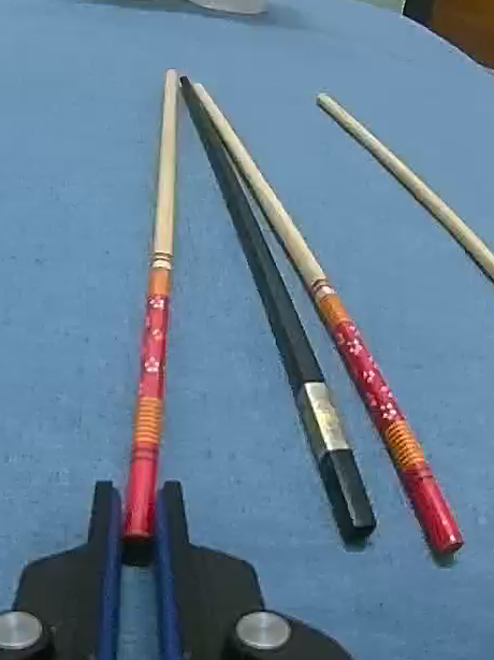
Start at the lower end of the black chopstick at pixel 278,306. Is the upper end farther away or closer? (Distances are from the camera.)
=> Farther away
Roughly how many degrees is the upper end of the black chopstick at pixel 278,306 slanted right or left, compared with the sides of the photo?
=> 21 degrees left
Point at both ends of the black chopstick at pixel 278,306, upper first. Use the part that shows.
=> 182,77 and 361,539
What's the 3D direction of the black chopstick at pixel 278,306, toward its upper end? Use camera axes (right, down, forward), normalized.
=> (-0.22, -0.67, 0.71)
